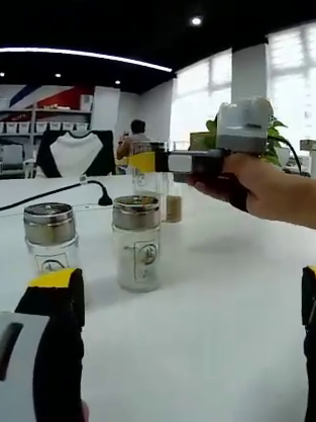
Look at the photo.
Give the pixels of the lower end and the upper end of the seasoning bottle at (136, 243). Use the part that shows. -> (137, 291) and (138, 195)
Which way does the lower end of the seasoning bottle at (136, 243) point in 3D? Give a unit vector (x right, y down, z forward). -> (-0.06, 0.98, 0.18)
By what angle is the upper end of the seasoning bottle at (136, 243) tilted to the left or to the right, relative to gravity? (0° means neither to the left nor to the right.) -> right by 3 degrees
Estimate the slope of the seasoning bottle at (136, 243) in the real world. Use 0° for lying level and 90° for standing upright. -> 84 degrees
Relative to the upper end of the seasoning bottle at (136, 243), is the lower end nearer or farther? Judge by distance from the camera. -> farther
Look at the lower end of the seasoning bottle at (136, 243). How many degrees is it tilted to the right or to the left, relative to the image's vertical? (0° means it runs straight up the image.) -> left by 1 degree
